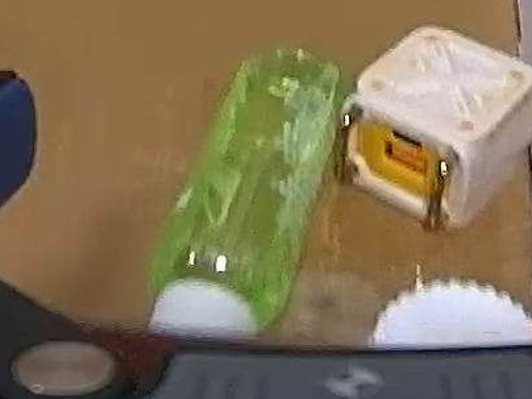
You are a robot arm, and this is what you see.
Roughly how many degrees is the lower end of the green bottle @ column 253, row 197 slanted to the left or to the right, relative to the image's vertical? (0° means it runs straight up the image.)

To the left by 17 degrees.

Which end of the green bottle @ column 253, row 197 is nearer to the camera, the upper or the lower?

The lower end.

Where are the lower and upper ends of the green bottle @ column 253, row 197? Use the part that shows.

column 209, row 346 and column 297, row 48

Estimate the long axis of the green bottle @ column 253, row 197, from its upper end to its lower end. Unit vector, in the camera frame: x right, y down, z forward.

x=-0.24, y=0.83, z=-0.50

